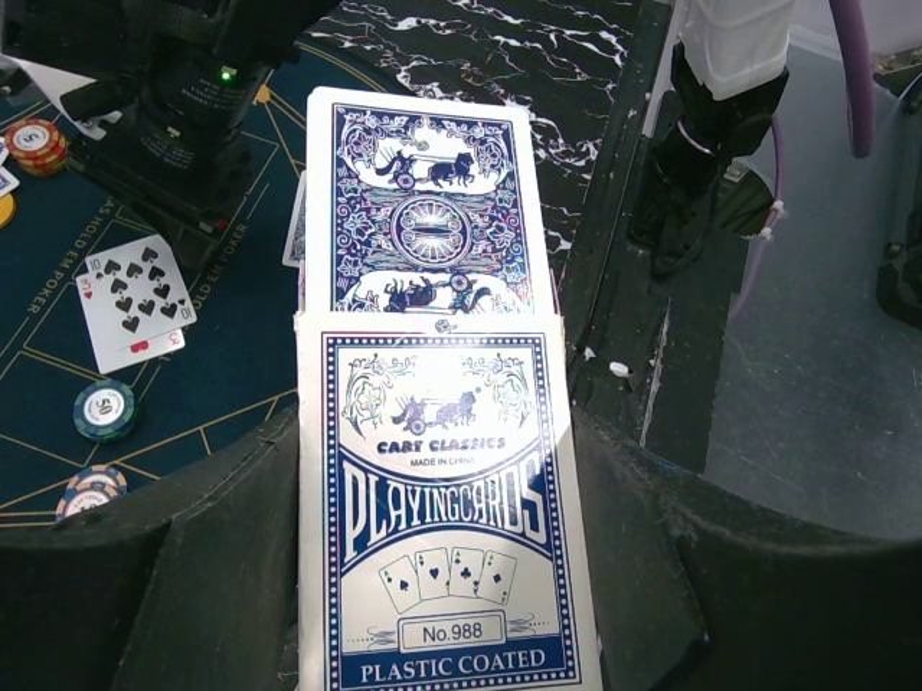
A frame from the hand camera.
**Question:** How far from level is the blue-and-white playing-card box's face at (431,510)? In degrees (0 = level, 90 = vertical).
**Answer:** 4 degrees.

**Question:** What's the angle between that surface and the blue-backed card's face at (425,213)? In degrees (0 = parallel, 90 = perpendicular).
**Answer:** 2 degrees.

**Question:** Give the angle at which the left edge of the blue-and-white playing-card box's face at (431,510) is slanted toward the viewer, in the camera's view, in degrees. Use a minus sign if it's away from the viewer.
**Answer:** 8

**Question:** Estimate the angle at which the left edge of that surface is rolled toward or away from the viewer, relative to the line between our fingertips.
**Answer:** Toward by 10 degrees.

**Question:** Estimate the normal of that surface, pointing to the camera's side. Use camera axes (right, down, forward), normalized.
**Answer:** (0.20, -0.32, -0.93)

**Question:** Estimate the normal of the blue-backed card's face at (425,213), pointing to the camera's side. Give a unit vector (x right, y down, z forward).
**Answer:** (0.21, -0.34, -0.92)

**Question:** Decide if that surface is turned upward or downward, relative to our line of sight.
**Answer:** Up.

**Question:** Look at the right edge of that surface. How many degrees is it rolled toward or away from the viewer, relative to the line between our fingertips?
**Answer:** Away by 11 degrees.

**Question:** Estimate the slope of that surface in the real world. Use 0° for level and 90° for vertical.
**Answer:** 4 degrees.

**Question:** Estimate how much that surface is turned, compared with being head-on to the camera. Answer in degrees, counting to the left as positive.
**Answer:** -11

